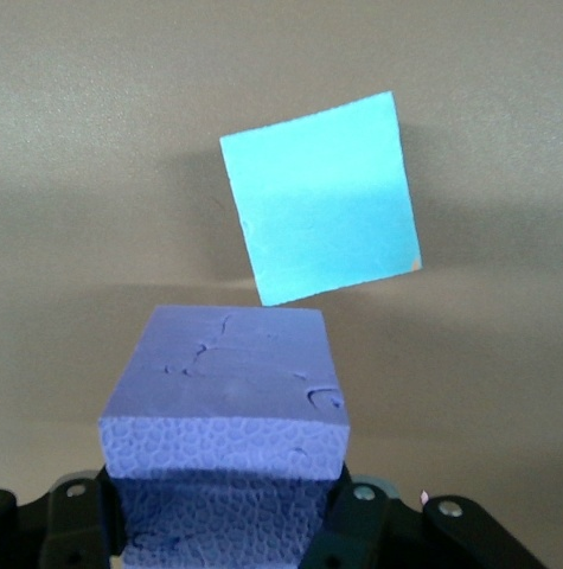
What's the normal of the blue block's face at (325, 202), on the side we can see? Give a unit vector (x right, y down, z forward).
x=0.00, y=0.24, z=-0.97

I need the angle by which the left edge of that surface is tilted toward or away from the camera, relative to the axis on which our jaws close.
Away by 2 degrees.

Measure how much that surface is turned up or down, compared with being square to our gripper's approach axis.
Down by 9 degrees.

